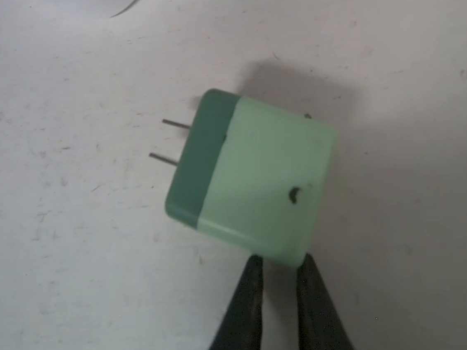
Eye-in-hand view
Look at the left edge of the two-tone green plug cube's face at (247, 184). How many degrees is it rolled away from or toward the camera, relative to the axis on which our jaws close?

Away by 8°.

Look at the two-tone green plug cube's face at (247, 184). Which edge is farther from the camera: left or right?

Left.

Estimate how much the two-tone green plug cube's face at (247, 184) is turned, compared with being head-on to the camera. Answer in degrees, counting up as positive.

-4

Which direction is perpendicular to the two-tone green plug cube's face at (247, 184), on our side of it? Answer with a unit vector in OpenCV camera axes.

(-0.28, 0.04, -0.96)

